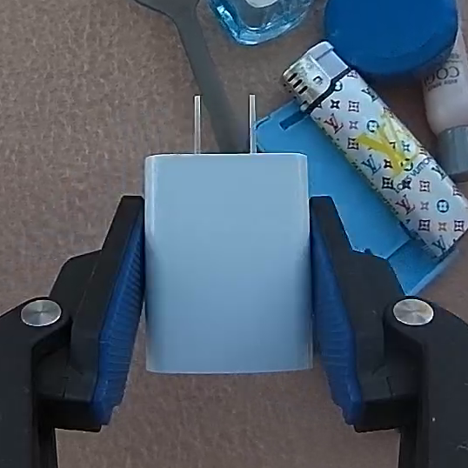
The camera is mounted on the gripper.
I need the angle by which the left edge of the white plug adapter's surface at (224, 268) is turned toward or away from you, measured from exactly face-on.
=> 0°
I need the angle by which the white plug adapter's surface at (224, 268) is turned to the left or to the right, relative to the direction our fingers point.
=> 0°
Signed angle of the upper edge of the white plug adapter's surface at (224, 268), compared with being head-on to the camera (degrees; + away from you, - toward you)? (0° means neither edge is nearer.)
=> -4
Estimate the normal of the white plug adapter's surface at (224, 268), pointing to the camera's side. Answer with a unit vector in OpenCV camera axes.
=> [0.02, 0.01, -1.00]
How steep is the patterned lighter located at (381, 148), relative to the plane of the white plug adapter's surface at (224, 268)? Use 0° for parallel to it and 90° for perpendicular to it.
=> 5°
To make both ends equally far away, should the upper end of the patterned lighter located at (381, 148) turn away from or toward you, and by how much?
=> Turn it 1° toward me
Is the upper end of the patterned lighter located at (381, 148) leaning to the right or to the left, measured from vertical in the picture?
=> To the left
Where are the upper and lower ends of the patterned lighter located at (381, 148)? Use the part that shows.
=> (303, 55) and (457, 243)
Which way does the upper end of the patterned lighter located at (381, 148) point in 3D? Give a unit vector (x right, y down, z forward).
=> [-0.60, -0.80, 0.07]
